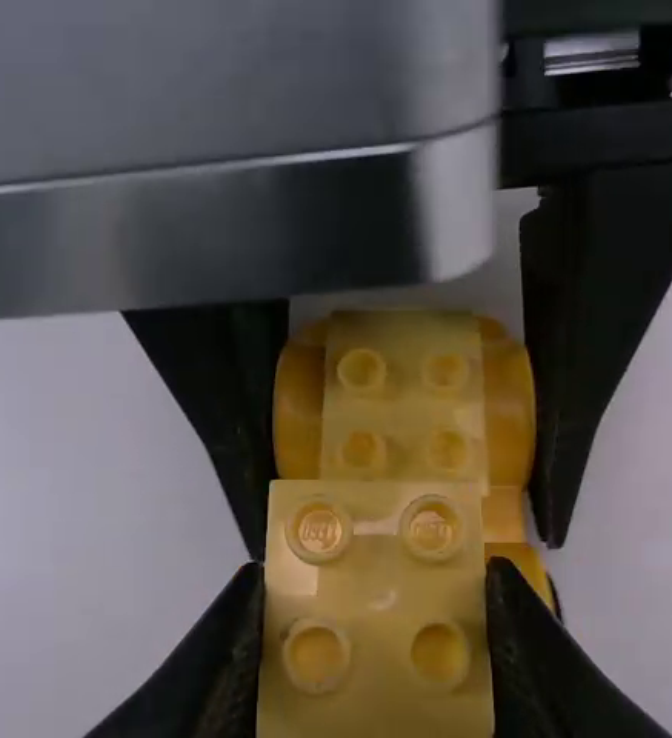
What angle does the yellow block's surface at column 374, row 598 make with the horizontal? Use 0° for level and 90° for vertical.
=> 3 degrees.
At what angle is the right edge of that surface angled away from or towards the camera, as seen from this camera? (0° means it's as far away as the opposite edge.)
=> 0 degrees.
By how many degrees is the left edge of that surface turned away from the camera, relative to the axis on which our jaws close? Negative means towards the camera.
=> -1
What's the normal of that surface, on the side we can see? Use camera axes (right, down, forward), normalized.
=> (-0.06, -0.40, -0.92)
